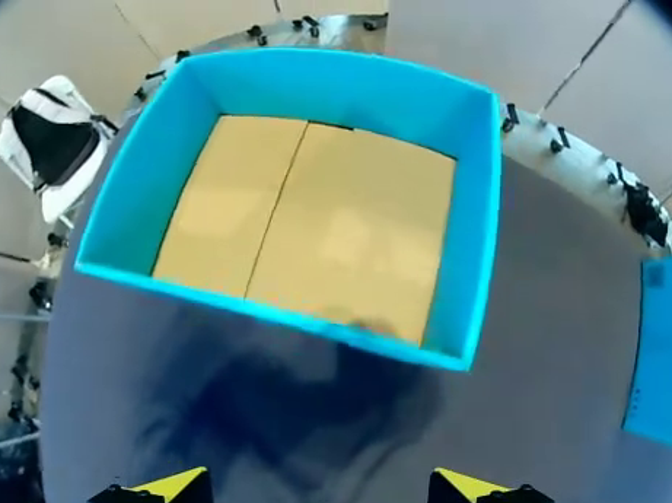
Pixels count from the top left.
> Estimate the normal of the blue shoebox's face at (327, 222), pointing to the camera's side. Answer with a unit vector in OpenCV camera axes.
(-0.02, -0.30, -0.95)
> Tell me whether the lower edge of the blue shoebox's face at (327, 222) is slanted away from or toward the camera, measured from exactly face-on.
toward
